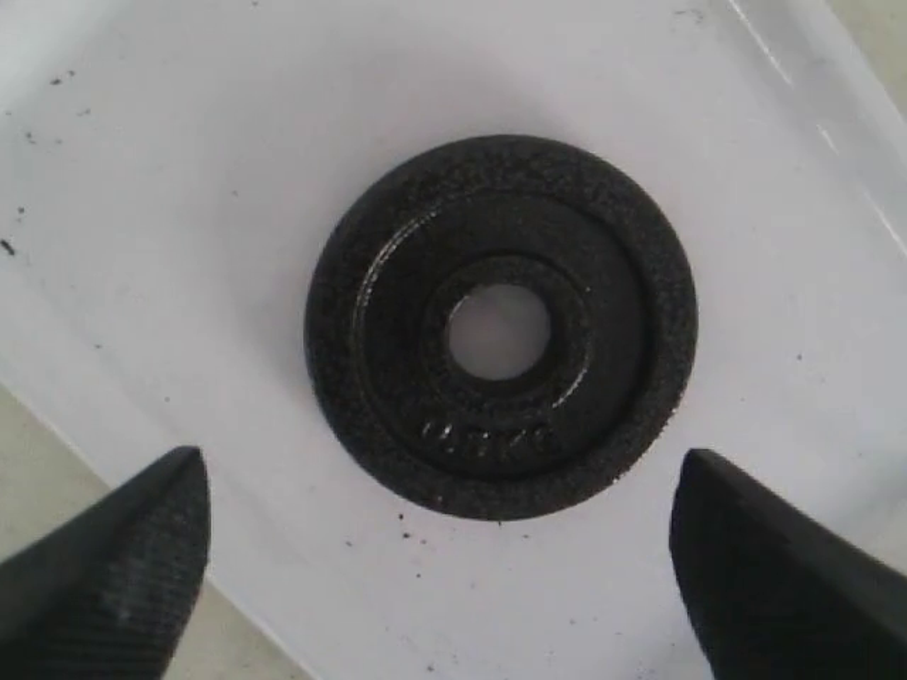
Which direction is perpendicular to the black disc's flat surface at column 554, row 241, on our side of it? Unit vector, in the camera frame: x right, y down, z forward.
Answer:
x=0.06, y=0.26, z=-0.96
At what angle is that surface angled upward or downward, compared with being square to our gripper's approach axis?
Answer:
8° up
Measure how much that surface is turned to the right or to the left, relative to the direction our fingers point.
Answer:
2° right
